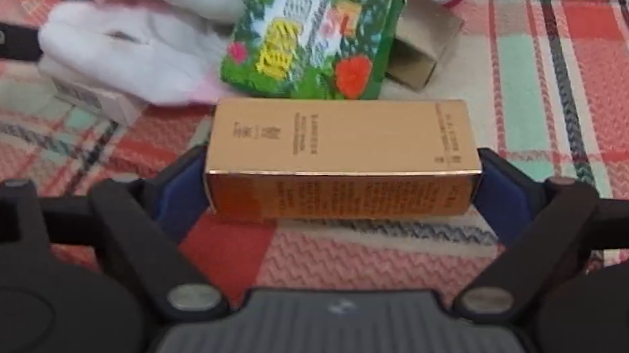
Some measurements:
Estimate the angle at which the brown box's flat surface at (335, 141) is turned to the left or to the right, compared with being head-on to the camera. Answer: To the right by 2 deg
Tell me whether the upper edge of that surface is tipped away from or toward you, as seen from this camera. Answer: Away from me
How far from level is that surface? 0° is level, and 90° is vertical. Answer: 7 deg
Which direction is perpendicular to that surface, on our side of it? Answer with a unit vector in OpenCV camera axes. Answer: x=-0.01, y=-0.55, z=-0.84
